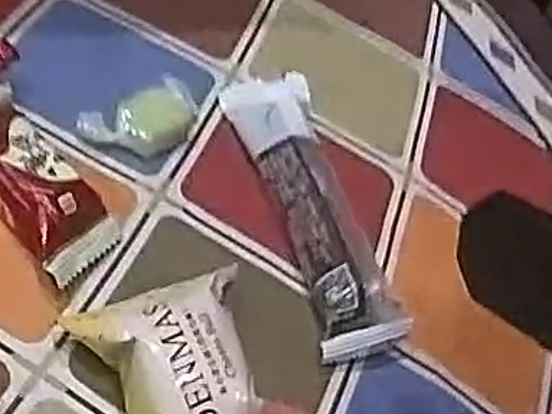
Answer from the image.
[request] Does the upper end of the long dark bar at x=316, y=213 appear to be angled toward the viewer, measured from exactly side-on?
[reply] no
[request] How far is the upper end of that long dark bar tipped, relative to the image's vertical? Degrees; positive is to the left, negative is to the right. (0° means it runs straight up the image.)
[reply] 24
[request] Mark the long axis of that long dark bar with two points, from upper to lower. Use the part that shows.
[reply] x=247, y=73 and x=374, y=358
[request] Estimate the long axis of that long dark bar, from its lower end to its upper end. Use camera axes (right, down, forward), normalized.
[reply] x=-0.35, y=-0.74, z=0.58
